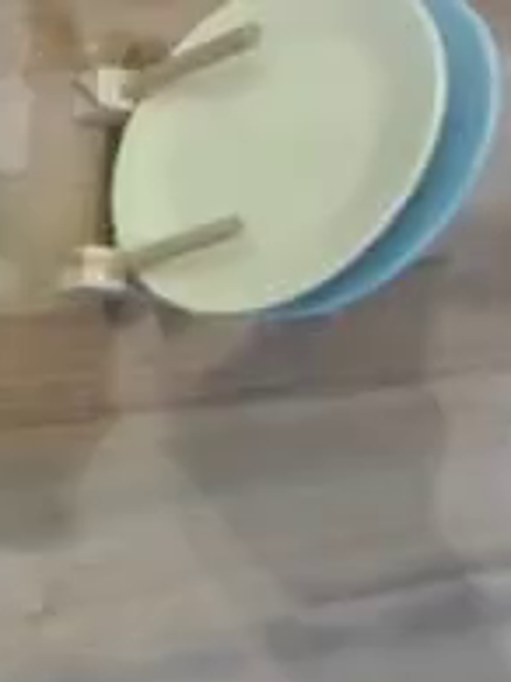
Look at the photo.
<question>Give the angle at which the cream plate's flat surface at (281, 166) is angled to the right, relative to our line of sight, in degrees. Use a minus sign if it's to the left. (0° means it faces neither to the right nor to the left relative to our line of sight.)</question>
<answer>-33</answer>
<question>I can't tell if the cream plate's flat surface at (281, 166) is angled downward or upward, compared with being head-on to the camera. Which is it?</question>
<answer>Up</answer>
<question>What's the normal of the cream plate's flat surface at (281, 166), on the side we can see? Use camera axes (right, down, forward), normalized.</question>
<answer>[-0.53, -0.19, -0.83]</answer>
